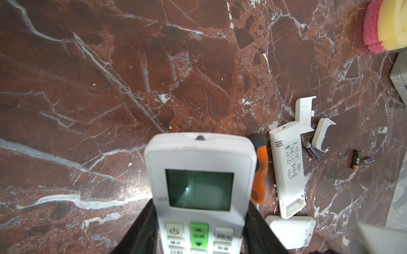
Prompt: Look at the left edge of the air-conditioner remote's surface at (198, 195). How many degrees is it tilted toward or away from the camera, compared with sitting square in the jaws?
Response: 3 degrees away from the camera

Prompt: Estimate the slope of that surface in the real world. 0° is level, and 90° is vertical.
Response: 26 degrees

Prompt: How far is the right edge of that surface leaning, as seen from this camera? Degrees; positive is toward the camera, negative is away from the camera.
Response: 5

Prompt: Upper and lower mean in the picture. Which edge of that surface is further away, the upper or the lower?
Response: the lower edge

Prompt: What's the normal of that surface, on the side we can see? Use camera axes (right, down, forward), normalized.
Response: [-0.04, 0.36, -0.93]

